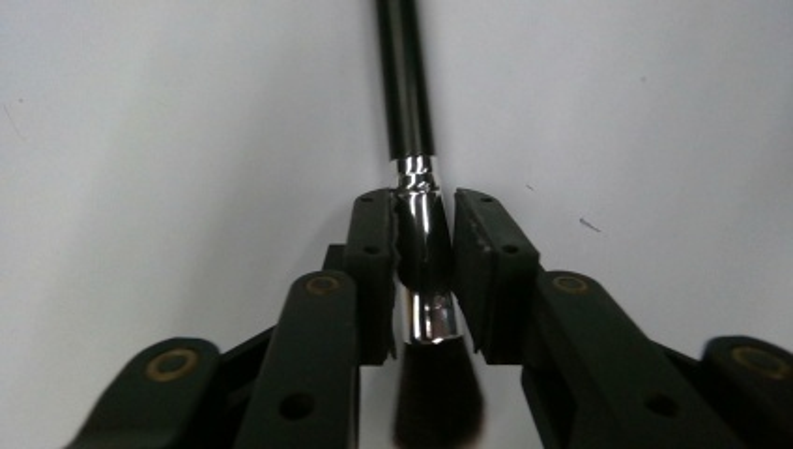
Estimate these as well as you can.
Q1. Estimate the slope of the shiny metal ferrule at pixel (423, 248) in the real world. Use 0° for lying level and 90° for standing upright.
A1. 4°

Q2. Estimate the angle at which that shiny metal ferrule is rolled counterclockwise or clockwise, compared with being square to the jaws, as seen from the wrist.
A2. counterclockwise by 4°

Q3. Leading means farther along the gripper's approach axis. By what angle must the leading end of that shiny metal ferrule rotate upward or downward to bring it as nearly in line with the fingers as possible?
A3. turn it downward by 71°

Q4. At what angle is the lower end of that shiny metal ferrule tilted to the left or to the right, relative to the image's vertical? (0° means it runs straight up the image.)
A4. to the right by 4°

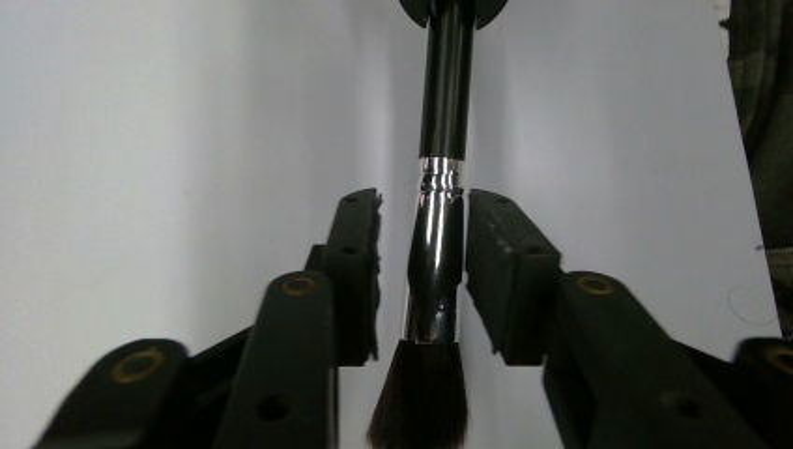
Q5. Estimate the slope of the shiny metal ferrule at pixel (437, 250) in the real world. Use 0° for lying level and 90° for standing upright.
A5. 6°

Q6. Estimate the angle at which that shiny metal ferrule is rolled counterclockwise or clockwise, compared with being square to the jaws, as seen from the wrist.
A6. clockwise by 5°

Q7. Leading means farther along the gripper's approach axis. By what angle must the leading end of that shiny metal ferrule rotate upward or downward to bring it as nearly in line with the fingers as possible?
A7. turn it downward by 73°

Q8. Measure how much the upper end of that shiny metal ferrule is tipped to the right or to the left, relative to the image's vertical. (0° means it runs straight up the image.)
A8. to the right by 5°

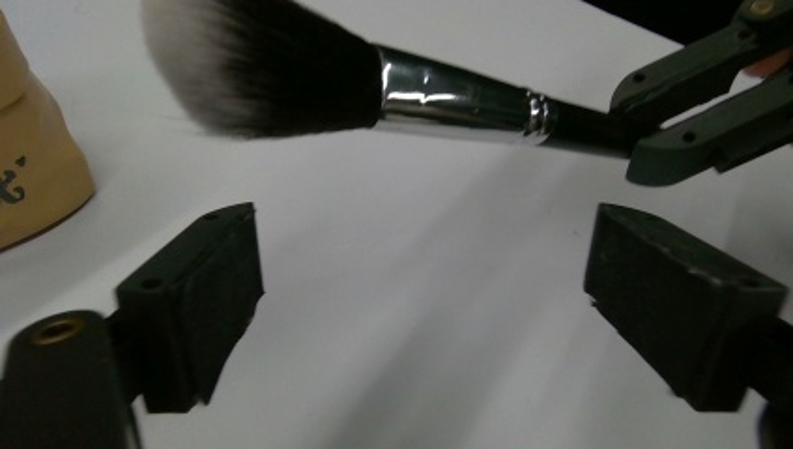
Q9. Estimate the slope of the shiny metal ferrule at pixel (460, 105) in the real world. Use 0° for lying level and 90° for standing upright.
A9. 19°

